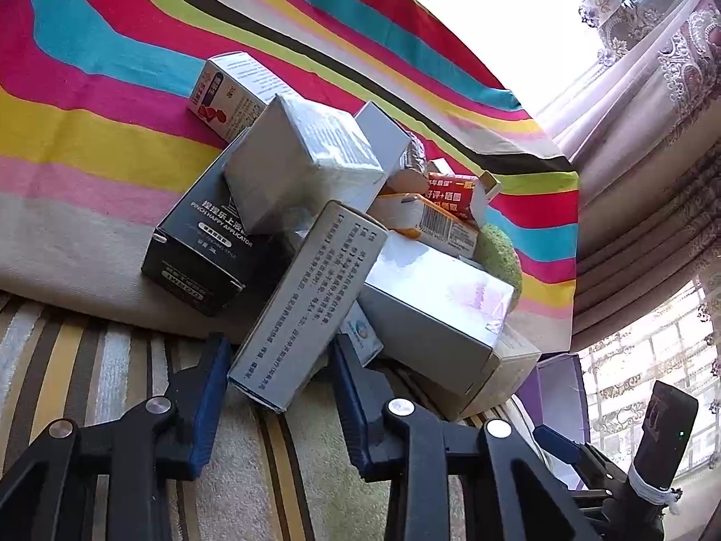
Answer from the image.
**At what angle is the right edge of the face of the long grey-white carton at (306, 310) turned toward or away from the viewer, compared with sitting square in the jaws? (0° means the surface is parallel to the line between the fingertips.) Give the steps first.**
Normal (right, down, forward): [0.13, -0.03, -0.99]
Line between the fingertips: [0.97, 0.00, 0.26]
Result: toward by 7°

